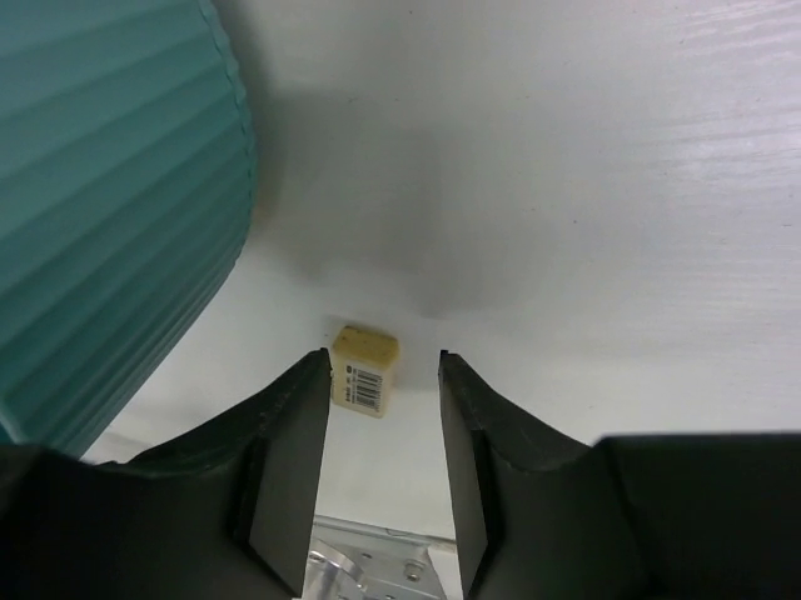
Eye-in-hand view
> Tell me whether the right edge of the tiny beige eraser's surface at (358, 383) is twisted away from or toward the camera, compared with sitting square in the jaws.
toward
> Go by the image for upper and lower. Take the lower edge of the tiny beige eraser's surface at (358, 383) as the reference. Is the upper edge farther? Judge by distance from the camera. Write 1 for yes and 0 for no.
0
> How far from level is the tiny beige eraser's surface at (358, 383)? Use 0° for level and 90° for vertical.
3 degrees
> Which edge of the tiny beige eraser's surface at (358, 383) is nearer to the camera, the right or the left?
right
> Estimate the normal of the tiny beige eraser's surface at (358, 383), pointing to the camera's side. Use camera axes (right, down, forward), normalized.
x=-0.33, y=0.59, z=-0.74
